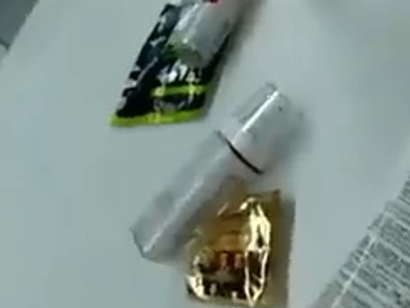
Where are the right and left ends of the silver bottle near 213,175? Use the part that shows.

294,103 and 138,251

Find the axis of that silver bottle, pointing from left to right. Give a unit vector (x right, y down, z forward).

(0.74, -0.67, -0.06)

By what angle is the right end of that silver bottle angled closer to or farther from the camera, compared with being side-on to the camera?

Closer by 5°.

